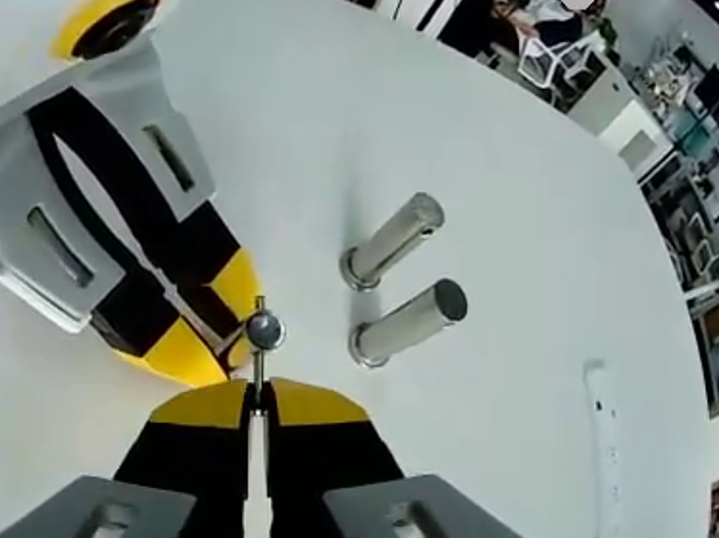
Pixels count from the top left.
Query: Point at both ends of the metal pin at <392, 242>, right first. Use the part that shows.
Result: <437, 203> and <345, 280>
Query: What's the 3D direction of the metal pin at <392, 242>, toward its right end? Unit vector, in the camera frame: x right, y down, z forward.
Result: (0.54, -0.43, -0.72)
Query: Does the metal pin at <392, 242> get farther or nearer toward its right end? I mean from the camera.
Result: nearer
